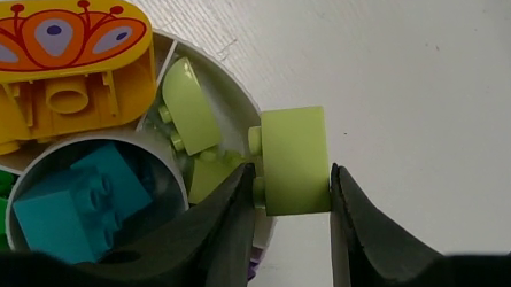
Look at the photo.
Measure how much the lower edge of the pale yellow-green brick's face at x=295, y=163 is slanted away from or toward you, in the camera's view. 2° toward
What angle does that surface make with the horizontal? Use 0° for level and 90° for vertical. 24°
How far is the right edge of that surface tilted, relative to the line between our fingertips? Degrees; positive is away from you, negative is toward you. 1
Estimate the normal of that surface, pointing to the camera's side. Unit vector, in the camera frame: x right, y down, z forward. x=-0.10, y=-0.09, z=-0.99
